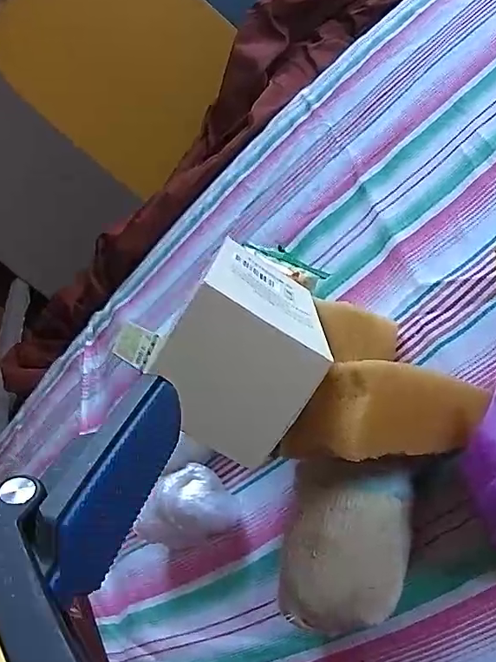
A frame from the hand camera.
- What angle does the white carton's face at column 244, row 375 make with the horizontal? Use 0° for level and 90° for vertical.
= 63°.
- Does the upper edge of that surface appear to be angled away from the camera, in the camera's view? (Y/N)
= N
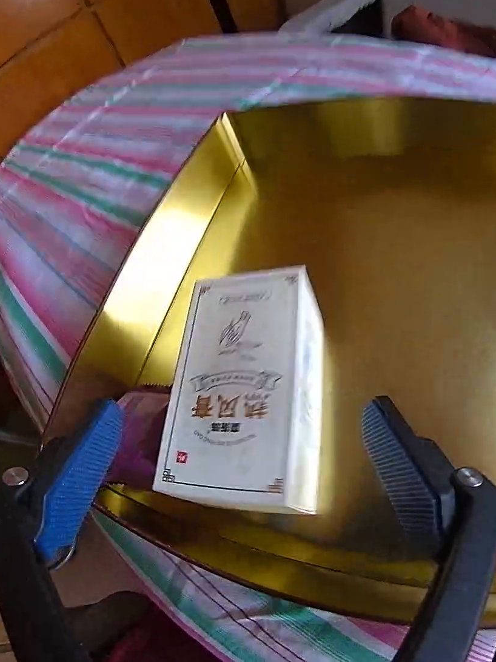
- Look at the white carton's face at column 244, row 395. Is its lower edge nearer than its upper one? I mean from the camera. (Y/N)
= Y
